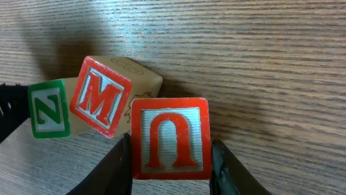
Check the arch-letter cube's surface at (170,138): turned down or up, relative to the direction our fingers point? Up.
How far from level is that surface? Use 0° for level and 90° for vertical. 24 degrees.
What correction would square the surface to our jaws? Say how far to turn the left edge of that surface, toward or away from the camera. Turn it 2 degrees toward the camera.
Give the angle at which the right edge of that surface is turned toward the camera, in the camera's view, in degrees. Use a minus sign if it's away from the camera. 3
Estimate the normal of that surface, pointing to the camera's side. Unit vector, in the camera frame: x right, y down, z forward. (-0.04, -0.06, -1.00)
